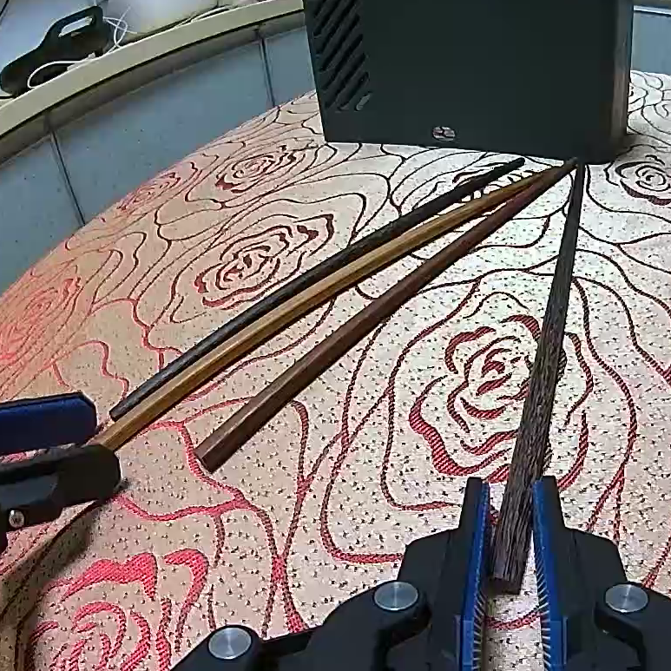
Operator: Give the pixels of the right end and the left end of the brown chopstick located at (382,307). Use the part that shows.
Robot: (576,164) and (201,464)
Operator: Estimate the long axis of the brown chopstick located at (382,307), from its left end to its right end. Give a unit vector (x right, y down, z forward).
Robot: (0.70, -0.55, 0.46)
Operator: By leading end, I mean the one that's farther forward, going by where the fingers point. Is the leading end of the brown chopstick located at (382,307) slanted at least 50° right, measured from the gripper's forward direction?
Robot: No
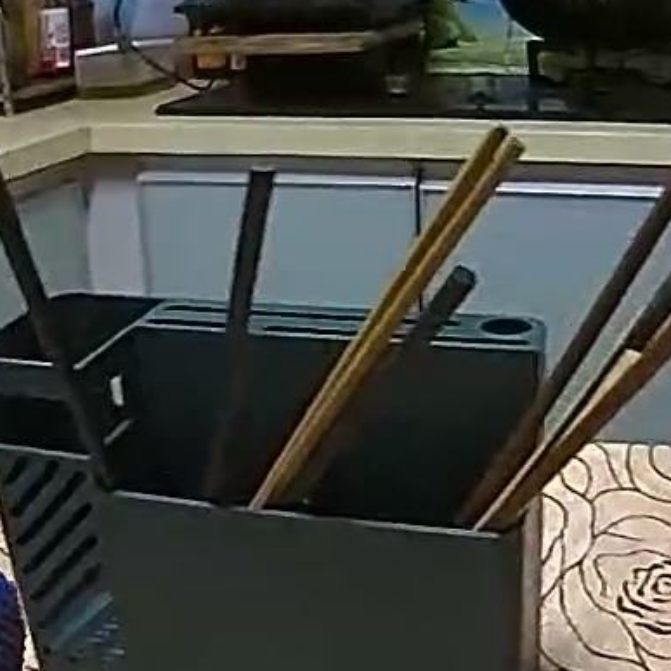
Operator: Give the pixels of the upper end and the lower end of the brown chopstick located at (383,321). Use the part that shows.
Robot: (511,132) and (256,509)
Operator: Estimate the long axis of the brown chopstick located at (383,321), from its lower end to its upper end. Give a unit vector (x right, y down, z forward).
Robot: (0.51, -0.77, -0.38)
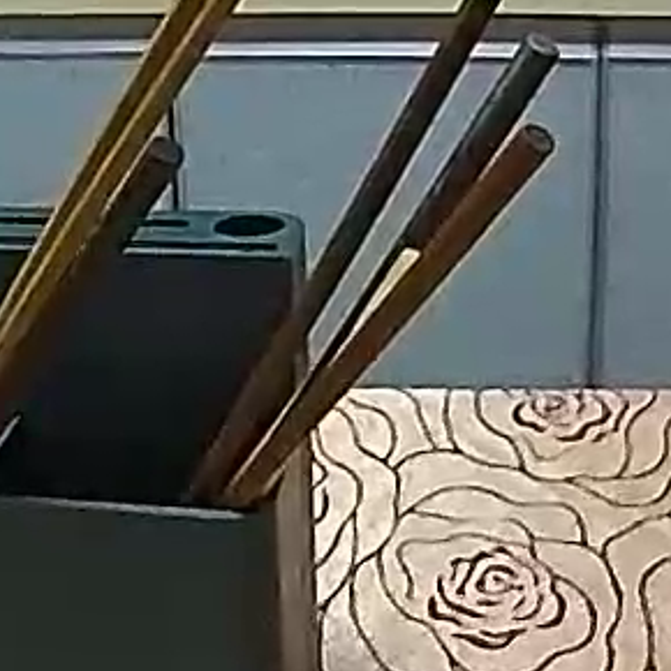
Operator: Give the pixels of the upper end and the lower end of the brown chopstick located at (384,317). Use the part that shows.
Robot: (540,127) and (225,505)
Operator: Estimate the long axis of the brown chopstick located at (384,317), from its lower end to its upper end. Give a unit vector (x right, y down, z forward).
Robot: (0.47, -0.59, -0.66)
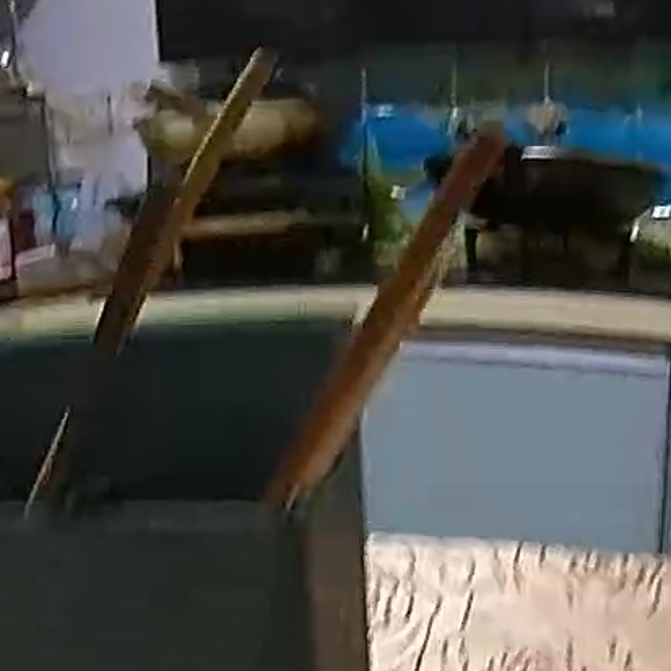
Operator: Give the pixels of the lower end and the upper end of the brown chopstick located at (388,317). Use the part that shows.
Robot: (284,512) and (497,128)
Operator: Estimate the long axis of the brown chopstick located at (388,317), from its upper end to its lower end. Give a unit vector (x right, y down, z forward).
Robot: (-0.35, 0.73, 0.59)
